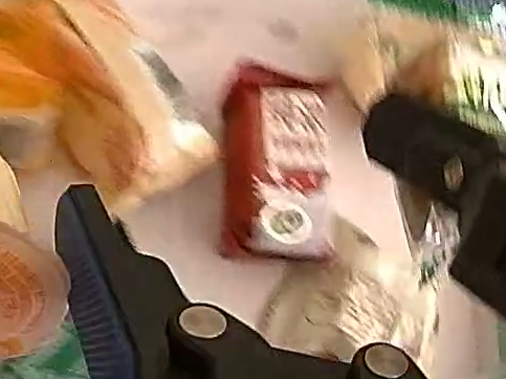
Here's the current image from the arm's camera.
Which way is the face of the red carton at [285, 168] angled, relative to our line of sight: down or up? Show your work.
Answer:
Normal (right, down, forward): (0.52, -0.26, -0.81)
Result: up
